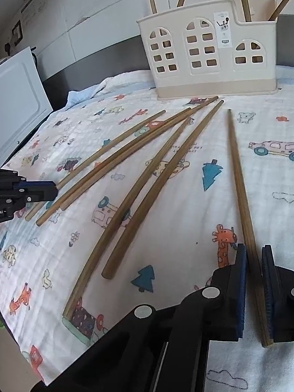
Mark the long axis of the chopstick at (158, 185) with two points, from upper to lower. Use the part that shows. (222, 99) and (105, 278)
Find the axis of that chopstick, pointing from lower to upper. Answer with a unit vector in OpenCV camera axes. [0.51, -0.76, 0.41]
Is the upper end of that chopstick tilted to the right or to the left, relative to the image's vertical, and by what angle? right by 33°
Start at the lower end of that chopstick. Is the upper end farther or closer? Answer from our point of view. farther
